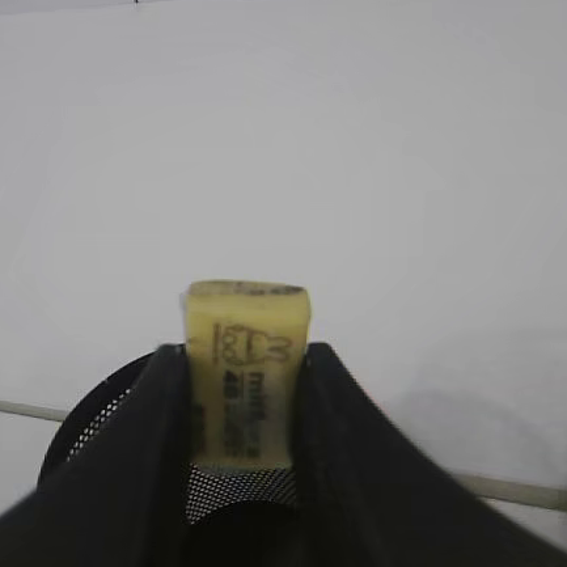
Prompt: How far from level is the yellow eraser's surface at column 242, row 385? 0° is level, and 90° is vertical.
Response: 69°

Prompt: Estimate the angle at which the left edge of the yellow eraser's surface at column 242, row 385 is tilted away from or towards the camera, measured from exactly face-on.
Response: 1° towards

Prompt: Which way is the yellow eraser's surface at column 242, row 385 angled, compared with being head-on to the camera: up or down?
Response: down

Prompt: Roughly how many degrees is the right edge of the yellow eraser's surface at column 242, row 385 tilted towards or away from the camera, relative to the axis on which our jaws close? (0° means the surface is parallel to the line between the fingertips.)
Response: 1° towards

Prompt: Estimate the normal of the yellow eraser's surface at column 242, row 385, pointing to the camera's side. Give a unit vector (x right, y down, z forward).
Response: (0.07, 0.36, -0.93)

